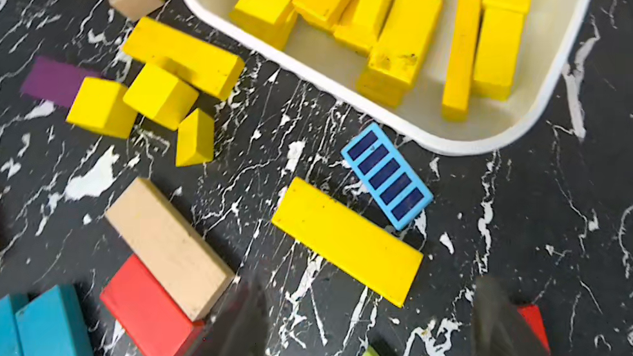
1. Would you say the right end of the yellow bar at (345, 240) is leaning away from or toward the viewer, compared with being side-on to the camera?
toward the viewer
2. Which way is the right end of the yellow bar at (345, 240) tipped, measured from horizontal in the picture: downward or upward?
downward
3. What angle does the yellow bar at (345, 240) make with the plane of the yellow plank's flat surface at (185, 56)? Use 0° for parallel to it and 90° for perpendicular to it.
1 deg
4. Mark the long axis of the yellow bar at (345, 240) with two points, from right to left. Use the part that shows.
(412, 284) and (282, 198)
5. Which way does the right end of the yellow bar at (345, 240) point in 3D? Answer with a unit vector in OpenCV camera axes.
(0.83, 0.48, -0.28)
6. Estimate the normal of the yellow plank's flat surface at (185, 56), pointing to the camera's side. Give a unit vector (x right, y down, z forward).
(-0.23, -0.12, -0.96)
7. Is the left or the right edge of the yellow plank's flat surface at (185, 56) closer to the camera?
the right edge
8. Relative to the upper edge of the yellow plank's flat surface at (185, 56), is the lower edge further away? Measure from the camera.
nope
